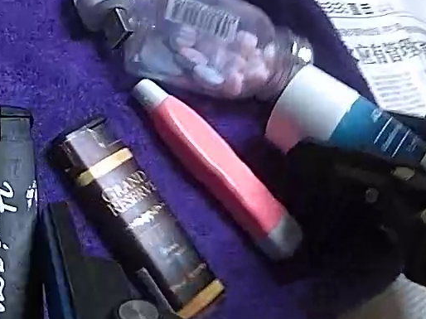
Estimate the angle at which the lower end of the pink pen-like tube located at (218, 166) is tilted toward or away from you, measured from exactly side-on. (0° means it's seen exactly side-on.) away from me by 5 deg
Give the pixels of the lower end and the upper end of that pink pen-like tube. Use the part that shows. (293, 253) and (139, 81)
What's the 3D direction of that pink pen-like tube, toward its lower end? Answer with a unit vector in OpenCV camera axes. x=0.68, y=0.73, z=0.06
